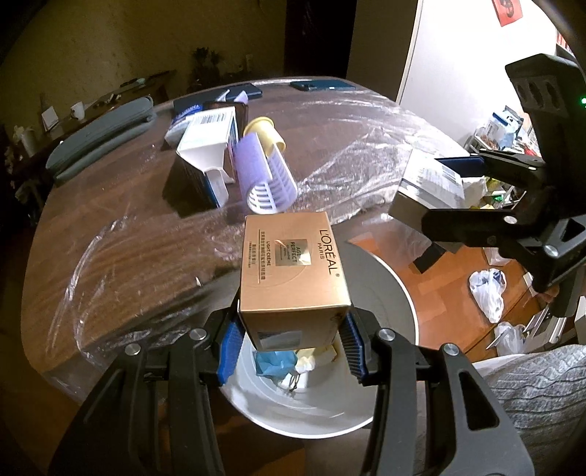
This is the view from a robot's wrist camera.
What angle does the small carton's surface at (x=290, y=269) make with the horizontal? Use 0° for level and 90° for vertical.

4°

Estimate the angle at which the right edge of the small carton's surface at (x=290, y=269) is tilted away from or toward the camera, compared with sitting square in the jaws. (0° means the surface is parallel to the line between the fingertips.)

toward by 2°

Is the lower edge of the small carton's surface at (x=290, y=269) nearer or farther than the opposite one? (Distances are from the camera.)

nearer

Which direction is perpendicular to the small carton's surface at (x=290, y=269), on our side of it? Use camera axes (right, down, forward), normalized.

x=0.00, y=-0.62, z=-0.78

